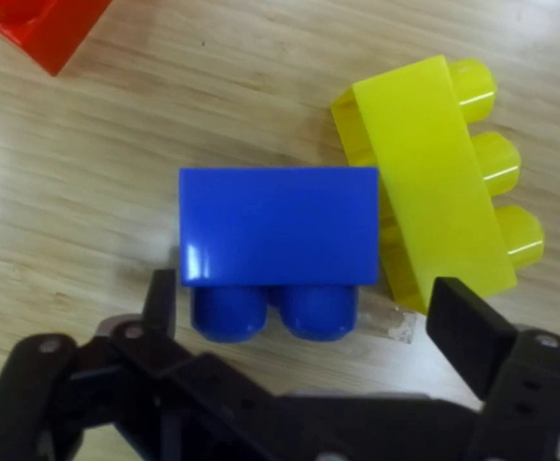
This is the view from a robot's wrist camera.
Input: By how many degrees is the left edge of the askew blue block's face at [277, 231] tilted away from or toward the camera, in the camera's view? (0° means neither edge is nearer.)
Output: 5° toward the camera
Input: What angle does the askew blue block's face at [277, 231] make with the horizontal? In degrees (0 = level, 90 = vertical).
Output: 4°
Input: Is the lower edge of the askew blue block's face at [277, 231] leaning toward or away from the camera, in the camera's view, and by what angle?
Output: 0°
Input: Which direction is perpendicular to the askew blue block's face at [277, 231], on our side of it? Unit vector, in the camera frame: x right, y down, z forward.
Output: x=0.10, y=0.00, z=-1.00
